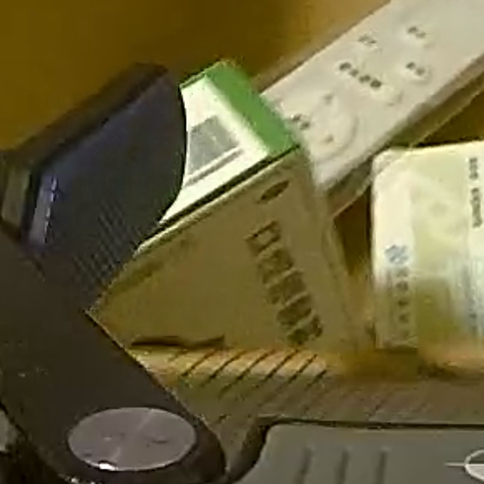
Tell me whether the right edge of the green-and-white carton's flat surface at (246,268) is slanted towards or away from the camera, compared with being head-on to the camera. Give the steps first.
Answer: Normal (right, down, forward): (0.55, 0.56, -0.62)
Result: away
